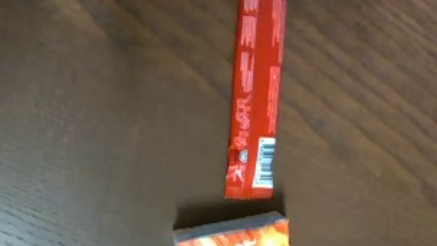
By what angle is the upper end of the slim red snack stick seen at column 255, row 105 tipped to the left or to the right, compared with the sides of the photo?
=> 4 deg right
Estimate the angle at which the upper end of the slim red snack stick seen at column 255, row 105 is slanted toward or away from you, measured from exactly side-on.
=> 3 deg away
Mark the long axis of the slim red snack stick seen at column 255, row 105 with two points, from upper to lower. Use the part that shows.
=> column 262, row 0 and column 249, row 199
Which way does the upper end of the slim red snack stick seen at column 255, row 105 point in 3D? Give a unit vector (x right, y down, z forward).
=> [0.04, -1.00, 0.02]
